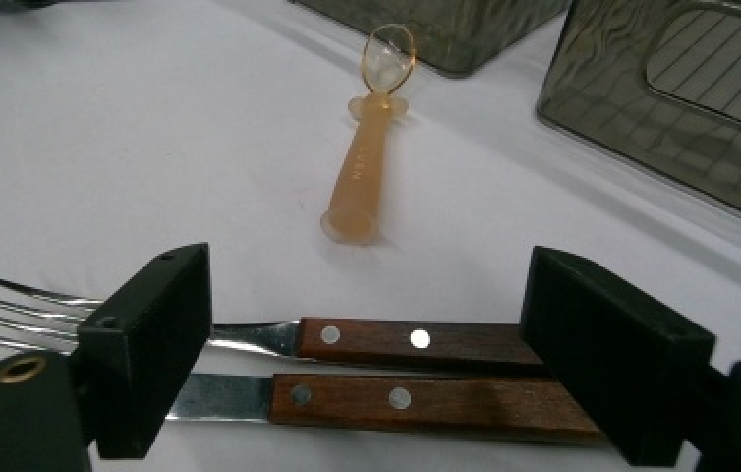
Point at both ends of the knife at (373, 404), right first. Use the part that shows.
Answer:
(599, 411) and (171, 396)
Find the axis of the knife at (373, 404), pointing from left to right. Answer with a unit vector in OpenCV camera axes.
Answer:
[1.00, -0.01, -0.02]
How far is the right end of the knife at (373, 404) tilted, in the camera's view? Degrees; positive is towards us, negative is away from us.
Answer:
1
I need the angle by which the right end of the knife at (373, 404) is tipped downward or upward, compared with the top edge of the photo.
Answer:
down by 2°
